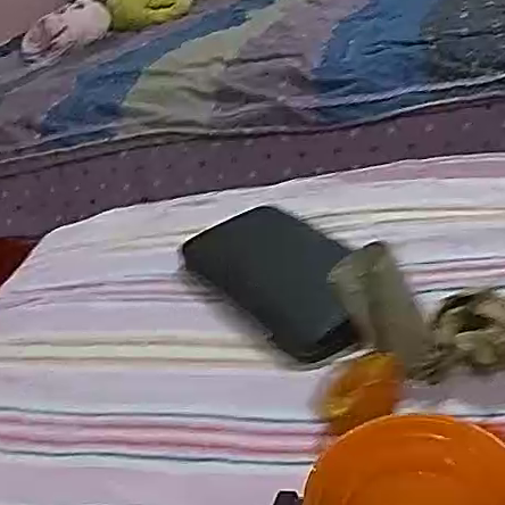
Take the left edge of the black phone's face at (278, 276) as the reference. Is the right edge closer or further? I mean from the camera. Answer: Closer
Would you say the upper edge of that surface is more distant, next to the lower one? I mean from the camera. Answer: Yes
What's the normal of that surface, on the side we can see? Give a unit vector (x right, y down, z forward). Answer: (-0.21, -0.82, -0.53)
